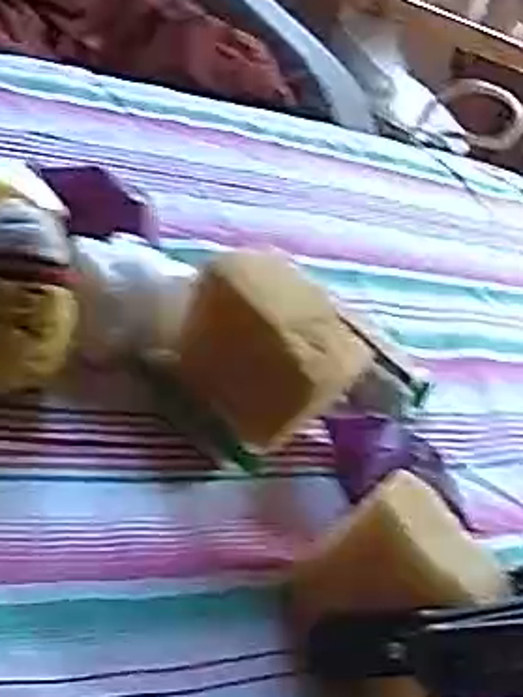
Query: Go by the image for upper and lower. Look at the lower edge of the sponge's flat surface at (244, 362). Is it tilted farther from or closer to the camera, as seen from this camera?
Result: Farther
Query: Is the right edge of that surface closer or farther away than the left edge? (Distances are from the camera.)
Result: Closer
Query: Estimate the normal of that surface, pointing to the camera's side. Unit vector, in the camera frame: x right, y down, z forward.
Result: [-0.40, 0.13, -0.91]
